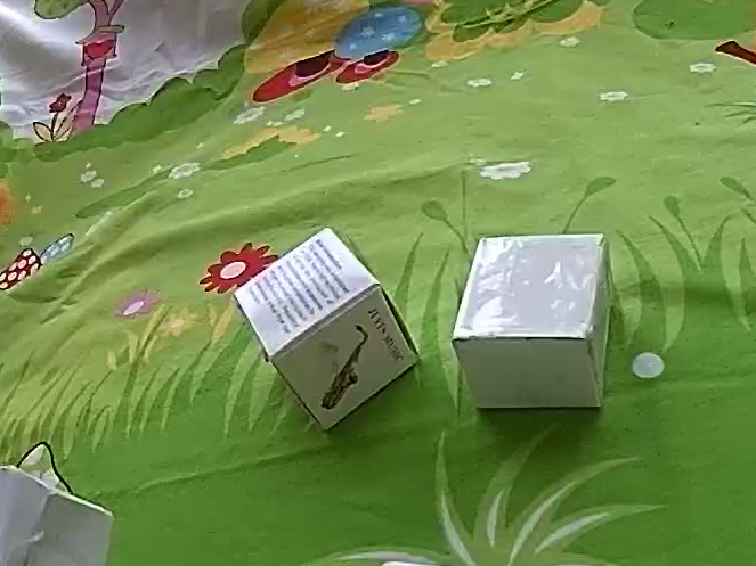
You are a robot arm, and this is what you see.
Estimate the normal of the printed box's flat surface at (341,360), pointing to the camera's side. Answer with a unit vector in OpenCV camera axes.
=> (0.43, 0.48, -0.76)
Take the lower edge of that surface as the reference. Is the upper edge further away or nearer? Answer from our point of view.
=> nearer
